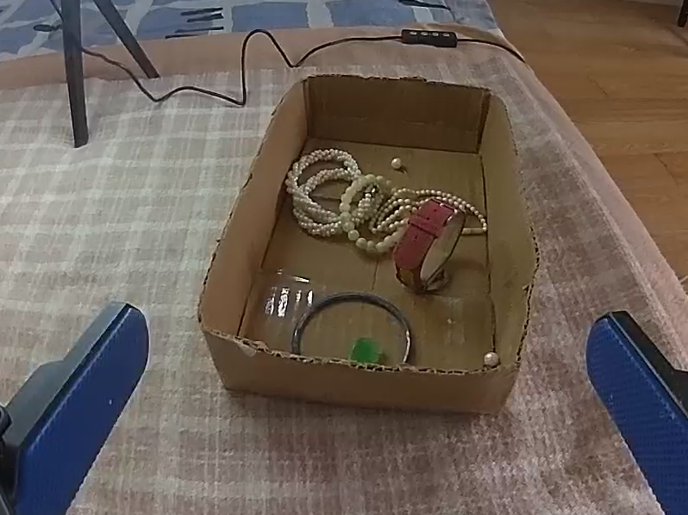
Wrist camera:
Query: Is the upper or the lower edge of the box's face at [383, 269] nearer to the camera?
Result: lower
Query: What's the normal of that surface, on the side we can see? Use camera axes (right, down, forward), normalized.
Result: [-0.01, -0.67, -0.74]
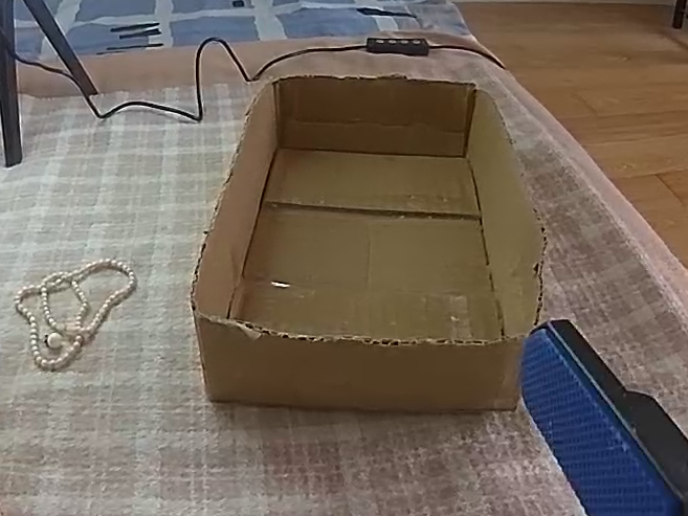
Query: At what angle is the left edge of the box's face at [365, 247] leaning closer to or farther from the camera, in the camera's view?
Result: 5 deg closer
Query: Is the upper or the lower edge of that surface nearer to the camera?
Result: lower
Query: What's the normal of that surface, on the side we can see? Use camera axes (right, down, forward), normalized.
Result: [0.04, -0.76, -0.65]
